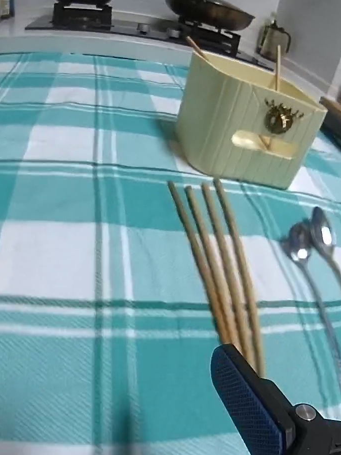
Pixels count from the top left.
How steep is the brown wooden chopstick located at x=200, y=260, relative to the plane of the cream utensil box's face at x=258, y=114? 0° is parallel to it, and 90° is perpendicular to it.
86 degrees
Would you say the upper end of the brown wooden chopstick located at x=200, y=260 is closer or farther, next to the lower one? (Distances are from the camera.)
farther
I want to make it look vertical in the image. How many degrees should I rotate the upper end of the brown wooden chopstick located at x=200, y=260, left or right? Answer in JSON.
{"turn": "right", "degrees": 19}
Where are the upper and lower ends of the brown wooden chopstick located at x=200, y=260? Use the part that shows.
x=169, y=181 and x=224, y=341
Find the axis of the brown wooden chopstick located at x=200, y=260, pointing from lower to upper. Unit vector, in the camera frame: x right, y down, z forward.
[-0.23, -0.70, 0.67]
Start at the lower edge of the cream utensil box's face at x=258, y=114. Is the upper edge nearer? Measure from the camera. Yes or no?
yes
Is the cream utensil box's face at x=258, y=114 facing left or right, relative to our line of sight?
right
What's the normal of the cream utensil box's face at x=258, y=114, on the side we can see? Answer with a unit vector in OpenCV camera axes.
[0.17, 0.71, -0.68]
